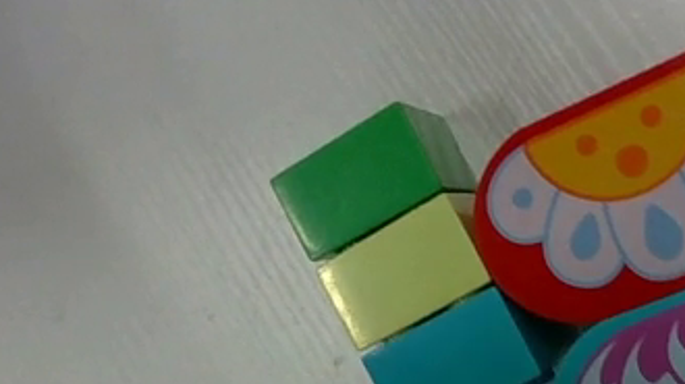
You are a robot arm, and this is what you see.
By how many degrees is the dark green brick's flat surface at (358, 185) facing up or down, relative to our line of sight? Up by 2°.
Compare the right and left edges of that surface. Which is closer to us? The right edge.
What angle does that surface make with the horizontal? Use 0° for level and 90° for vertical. 1°.
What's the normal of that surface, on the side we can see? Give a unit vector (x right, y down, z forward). (-0.37, -0.02, -0.93)
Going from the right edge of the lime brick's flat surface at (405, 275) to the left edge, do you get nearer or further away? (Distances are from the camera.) Further away.
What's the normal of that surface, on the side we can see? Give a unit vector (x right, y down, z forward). (-0.38, -0.01, -0.92)
